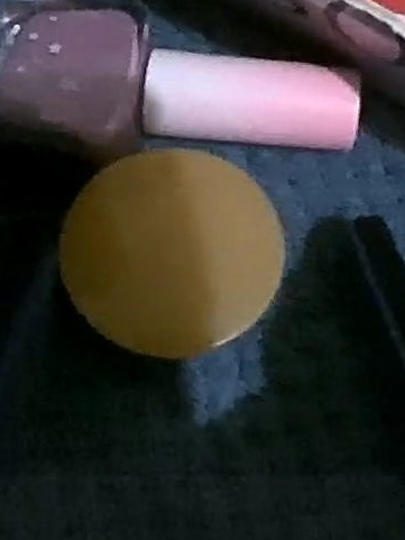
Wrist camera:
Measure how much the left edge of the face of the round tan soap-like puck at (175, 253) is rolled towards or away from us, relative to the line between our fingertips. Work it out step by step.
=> Normal (right, down, forward): [0.02, -0.26, -0.96]
Line between the fingertips: [1.00, 0.00, 0.00]
Result: 1° towards.
